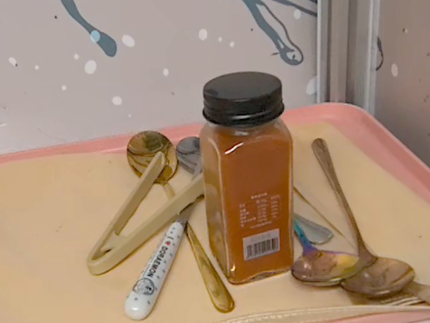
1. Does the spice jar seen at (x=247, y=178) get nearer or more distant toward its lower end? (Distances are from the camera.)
more distant
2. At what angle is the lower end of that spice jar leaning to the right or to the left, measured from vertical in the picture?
3 degrees right
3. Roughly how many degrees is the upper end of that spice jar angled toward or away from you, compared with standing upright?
2 degrees away
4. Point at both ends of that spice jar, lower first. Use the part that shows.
(x=253, y=282) and (x=242, y=71)
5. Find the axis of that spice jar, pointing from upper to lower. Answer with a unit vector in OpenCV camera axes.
[0.08, 0.90, 0.42]
